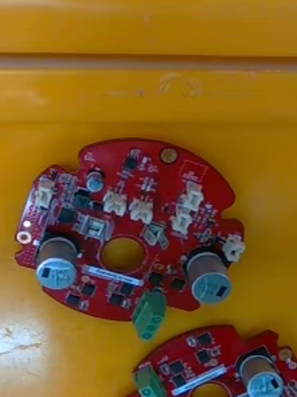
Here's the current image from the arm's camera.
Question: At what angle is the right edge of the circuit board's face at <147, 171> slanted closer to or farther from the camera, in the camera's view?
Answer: farther from the camera by 6 deg

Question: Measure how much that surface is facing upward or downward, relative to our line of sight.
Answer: downward by 28 deg

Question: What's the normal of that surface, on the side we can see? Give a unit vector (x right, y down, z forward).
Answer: (0.10, 0.51, -0.85)

